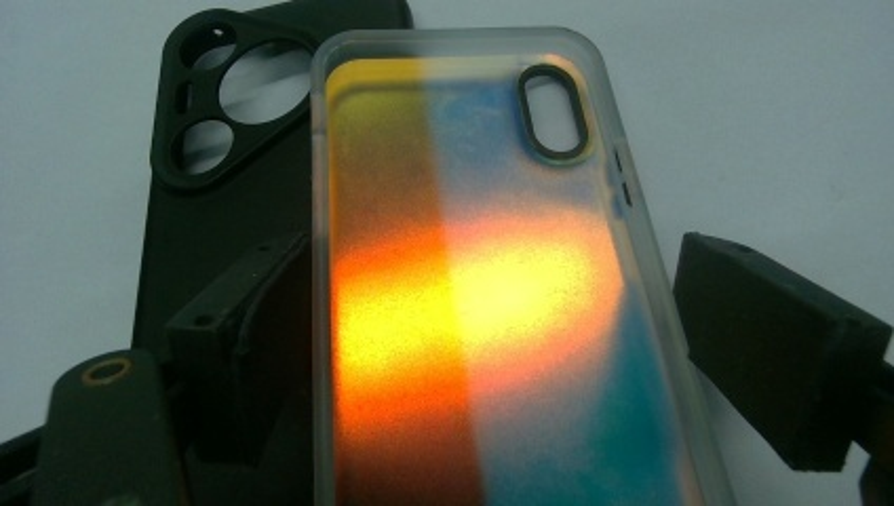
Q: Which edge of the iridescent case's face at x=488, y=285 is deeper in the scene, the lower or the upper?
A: upper
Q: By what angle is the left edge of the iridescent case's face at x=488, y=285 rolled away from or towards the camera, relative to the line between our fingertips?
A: away by 1°
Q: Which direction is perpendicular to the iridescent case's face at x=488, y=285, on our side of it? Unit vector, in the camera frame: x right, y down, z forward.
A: [-0.01, -0.32, -0.95]
